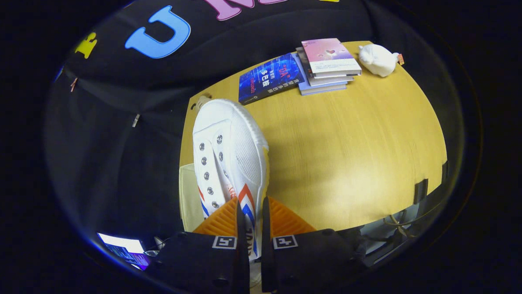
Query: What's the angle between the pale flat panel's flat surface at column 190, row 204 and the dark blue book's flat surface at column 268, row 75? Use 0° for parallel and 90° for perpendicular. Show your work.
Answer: Normal (right, down, forward): x=0.79, y=-0.27, z=-0.55
Other normal: x=-0.54, y=-0.23, z=-0.81
Result: 85°
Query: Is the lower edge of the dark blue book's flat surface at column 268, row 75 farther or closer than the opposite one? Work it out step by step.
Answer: Normal (right, down, forward): x=-0.54, y=-0.23, z=-0.81
Result: closer
